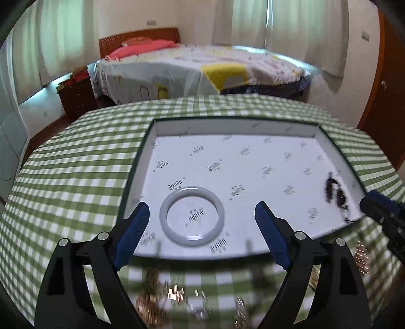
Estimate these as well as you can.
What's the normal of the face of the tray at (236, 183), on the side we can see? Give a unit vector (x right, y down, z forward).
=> (0.00, -0.70, -0.72)
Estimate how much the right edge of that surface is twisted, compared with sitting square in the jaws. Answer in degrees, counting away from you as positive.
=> -1
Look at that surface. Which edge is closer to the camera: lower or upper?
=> the lower edge
